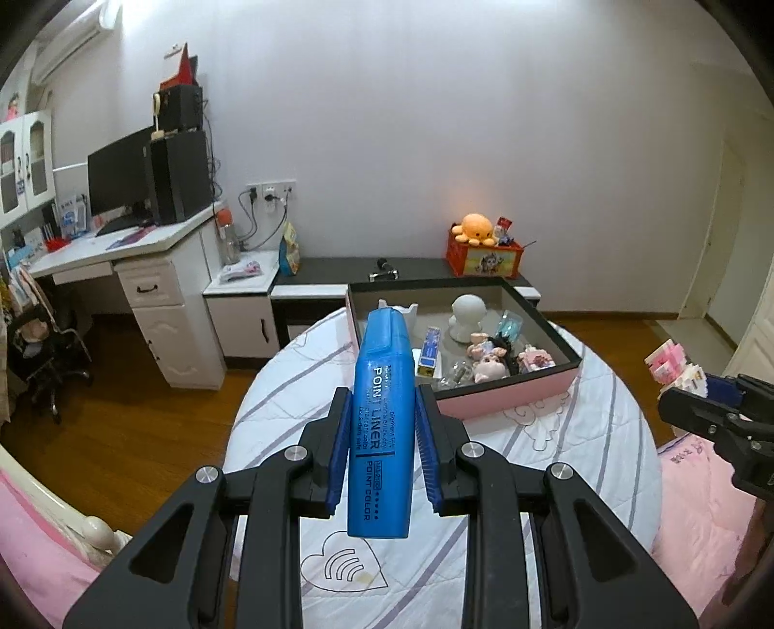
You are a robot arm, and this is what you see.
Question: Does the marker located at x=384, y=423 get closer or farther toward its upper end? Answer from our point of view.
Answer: Farther.

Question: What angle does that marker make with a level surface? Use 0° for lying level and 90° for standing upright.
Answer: 18 deg.

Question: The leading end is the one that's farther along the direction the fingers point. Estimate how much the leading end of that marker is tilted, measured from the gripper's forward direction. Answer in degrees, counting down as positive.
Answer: -37

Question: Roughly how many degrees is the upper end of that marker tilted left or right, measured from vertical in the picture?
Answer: 2 deg right.

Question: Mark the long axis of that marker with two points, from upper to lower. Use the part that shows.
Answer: x=386, y=304 and x=380, y=539

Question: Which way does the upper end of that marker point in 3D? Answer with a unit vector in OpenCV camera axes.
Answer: x=0.01, y=-0.79, z=0.62

